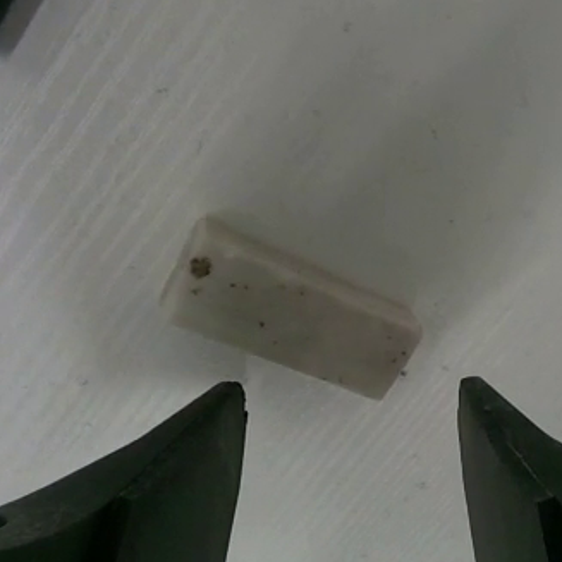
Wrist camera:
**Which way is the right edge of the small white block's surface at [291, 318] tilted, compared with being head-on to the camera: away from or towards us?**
Away.

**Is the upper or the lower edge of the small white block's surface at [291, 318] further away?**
Lower.

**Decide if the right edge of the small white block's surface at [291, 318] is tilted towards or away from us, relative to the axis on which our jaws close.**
Away.

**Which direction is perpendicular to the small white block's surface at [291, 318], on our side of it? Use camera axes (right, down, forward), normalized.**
x=0.20, y=0.32, z=-0.92

